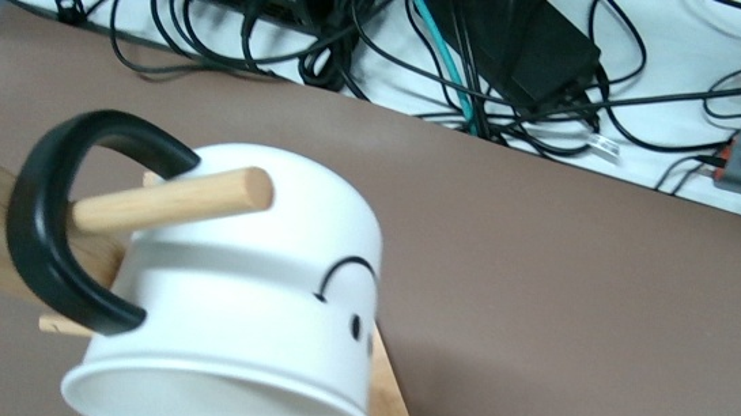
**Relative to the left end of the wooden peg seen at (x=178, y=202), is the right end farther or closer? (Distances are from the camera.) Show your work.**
Ends: right (x=272, y=186); left (x=71, y=221)
Axis, left to right (right, down, forward): x=0.87, y=-0.13, z=-0.47
Result: closer

